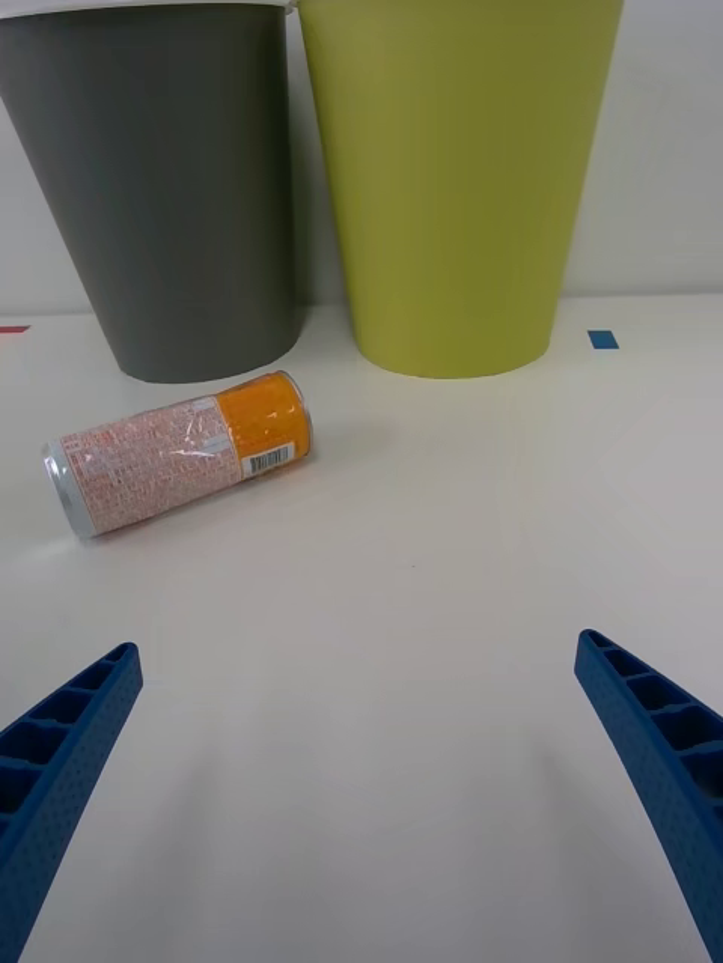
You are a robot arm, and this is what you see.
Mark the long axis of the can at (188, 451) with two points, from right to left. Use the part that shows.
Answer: (306, 407) and (59, 499)
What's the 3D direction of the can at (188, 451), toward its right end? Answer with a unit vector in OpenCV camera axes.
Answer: [0.85, -0.37, 0.38]
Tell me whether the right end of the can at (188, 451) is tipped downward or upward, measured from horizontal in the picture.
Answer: up
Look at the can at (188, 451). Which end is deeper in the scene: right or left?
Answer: right
